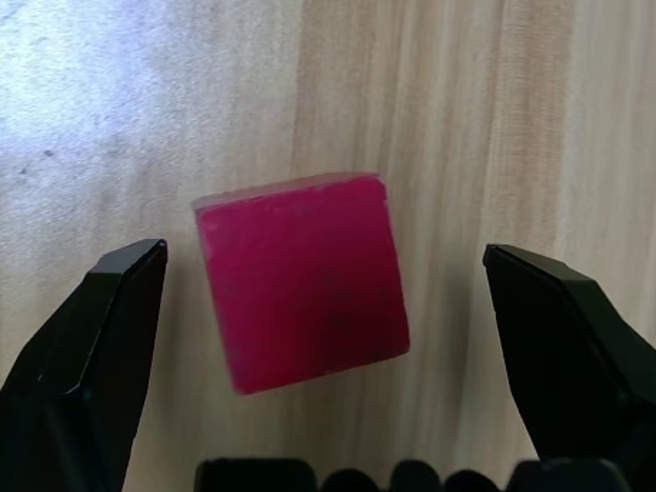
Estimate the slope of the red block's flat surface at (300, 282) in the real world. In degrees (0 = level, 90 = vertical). 2 deg.
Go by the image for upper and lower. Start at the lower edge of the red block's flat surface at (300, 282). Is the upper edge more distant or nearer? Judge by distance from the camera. Nearer.
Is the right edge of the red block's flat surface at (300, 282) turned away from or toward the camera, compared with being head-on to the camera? Away from the camera.
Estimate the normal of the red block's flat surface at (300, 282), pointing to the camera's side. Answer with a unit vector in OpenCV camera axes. (0.26, 0.12, -0.96)
